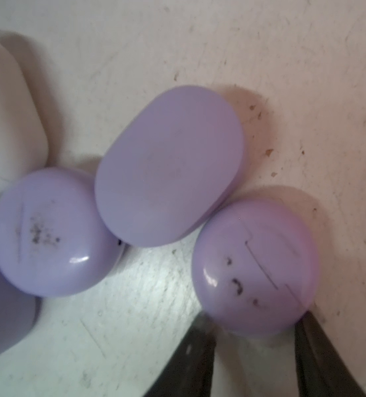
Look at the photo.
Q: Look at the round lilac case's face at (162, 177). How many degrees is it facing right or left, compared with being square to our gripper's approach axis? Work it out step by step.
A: Normal (right, down, forward): x=-0.38, y=-0.04, z=-0.92
Fingers: x=0.30, y=-0.45, z=0.84
Result: Left by 4 degrees
